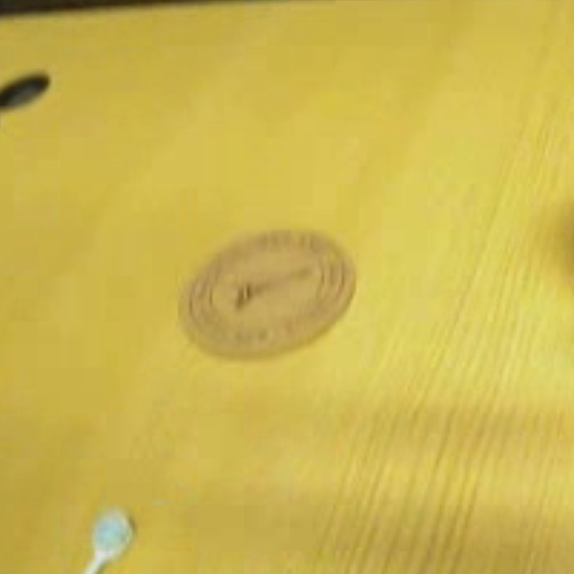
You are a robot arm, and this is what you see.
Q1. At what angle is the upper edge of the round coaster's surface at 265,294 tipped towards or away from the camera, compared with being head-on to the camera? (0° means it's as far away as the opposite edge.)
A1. 45° away.

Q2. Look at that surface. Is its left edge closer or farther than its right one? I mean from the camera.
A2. Farther.

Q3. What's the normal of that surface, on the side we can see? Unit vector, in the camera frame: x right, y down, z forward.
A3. [-0.30, -0.68, -0.67]

